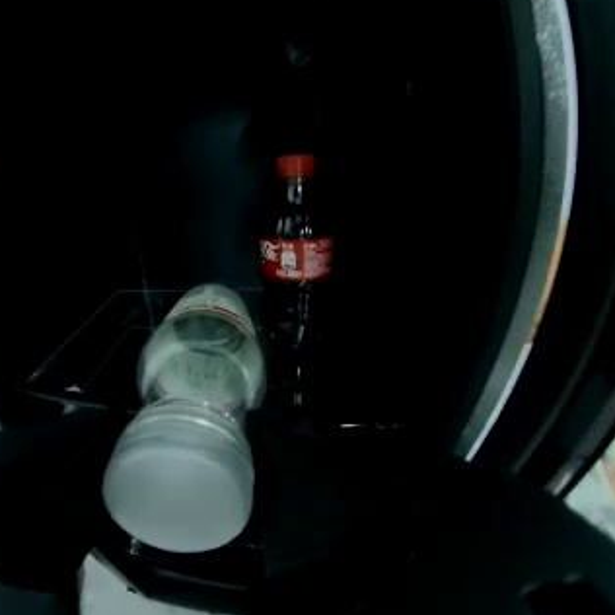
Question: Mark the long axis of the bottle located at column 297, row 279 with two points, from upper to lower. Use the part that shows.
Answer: column 293, row 154 and column 291, row 405

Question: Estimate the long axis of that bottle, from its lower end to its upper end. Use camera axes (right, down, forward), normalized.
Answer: (0.03, -0.93, -0.36)

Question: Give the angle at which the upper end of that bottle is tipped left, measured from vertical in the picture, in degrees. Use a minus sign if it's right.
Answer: 0

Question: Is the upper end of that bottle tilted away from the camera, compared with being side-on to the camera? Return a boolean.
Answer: False

